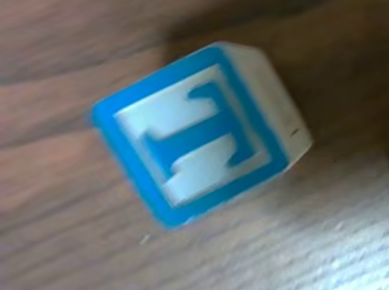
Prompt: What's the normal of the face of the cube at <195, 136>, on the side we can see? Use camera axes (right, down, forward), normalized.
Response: [-0.36, 0.14, -0.92]

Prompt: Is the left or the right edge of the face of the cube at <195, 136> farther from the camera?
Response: The left edge

